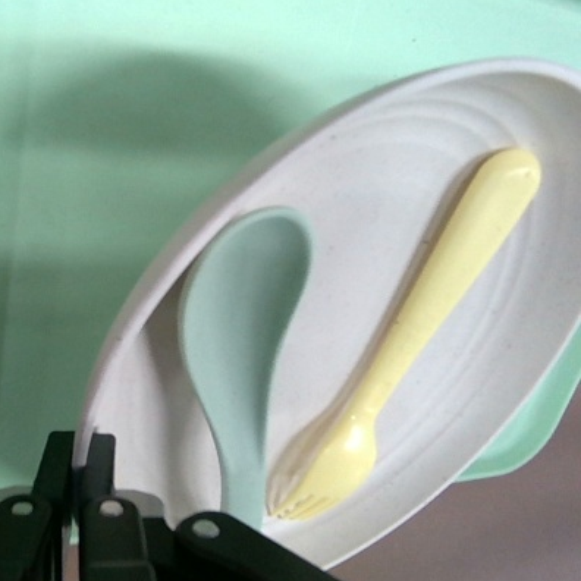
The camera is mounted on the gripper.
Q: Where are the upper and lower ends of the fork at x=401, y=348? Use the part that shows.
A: x=527, y=151 and x=286, y=526
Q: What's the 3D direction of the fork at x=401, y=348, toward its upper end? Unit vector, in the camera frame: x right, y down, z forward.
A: x=0.45, y=-0.86, z=-0.22
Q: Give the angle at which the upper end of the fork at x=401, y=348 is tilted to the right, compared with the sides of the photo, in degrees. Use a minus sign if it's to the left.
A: 33
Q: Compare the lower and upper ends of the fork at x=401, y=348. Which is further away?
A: The lower end
